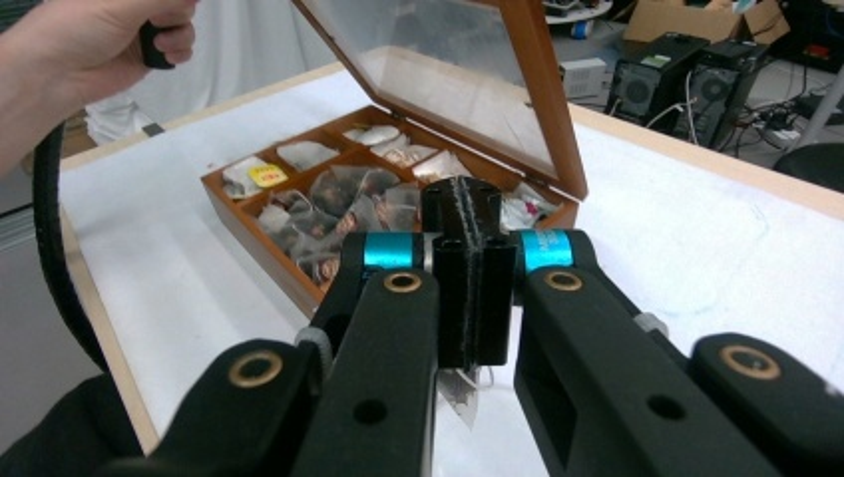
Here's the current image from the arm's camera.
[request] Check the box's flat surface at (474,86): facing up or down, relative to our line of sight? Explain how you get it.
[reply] Normal (right, down, forward): (-0.61, 0.79, -0.06)
Result: Down.
